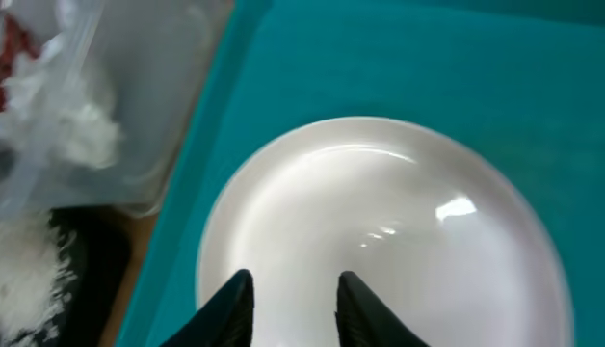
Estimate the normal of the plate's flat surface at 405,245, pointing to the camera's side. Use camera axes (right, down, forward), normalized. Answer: x=-0.32, y=-0.10, z=-0.94
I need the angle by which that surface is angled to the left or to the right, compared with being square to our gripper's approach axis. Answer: left by 23°
